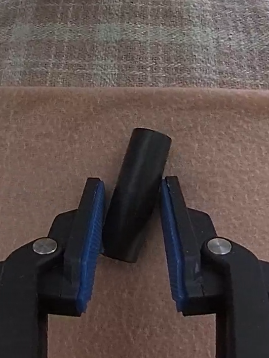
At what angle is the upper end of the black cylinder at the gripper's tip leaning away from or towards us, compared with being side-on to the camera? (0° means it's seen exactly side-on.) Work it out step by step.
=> Ends: upper [153, 130]; lower [115, 258]
Axis, lower to upper (right, down, forward): x=0.27, y=-0.96, z=0.06
Result: 1° away
